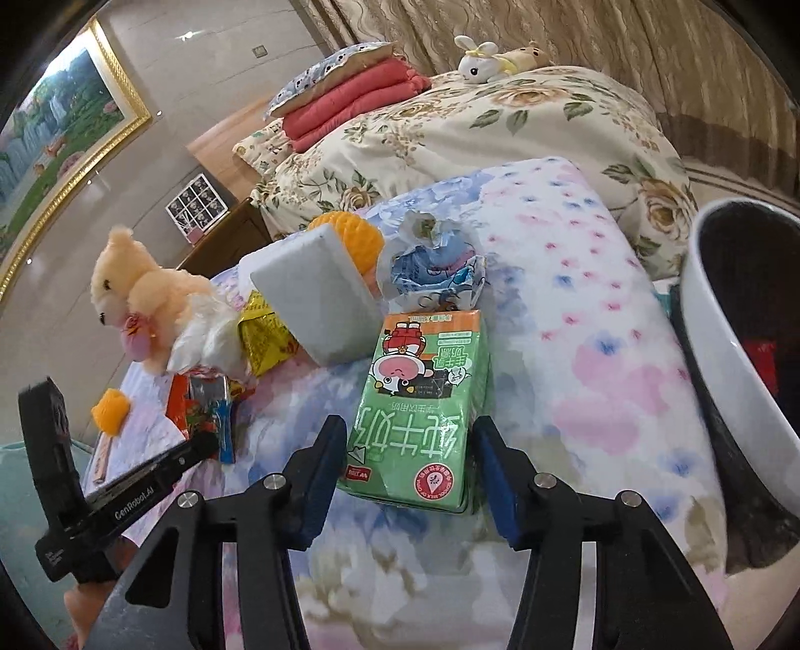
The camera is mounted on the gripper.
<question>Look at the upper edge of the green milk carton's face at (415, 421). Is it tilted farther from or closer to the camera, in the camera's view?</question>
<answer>farther</answer>
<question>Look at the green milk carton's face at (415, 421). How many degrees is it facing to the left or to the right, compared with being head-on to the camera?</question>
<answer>20 degrees left</answer>
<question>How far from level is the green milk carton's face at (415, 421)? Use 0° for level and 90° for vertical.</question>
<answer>5 degrees</answer>
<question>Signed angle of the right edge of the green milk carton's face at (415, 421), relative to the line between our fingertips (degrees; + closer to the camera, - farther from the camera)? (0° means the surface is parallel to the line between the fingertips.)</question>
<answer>21</answer>
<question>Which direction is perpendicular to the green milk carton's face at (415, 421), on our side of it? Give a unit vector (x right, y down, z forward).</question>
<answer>[-0.37, -0.60, -0.71]</answer>
